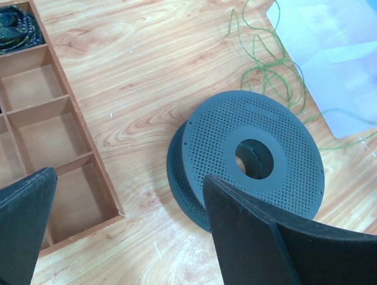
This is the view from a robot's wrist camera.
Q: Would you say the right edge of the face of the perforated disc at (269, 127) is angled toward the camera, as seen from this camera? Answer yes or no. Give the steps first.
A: Normal (right, down, forward): x=0.37, y=-0.33, z=-0.87
Result: no
